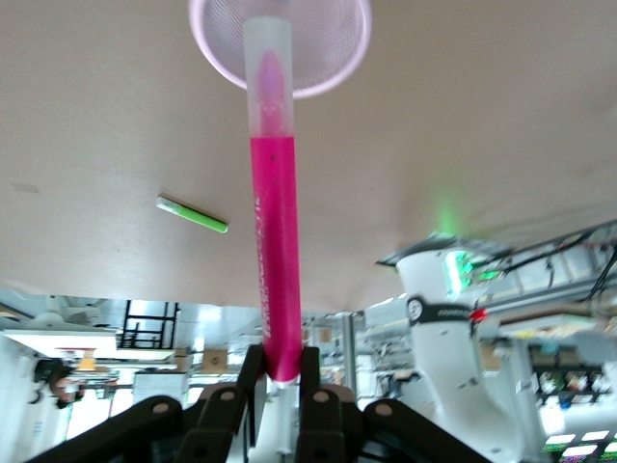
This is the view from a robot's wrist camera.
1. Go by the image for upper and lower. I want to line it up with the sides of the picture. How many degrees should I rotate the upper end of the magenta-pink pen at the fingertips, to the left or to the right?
turn it 4 degrees to the right
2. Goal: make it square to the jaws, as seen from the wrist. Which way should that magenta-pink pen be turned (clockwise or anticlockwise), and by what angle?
turn it 1 degree clockwise
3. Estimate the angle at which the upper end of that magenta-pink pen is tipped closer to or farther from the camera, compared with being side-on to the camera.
14 degrees closer to the camera
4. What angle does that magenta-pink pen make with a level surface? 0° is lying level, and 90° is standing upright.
52 degrees
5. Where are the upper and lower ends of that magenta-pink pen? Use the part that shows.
263,16 and 285,383
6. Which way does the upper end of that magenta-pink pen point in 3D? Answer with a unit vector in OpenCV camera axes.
[-0.04, -0.97, -0.26]
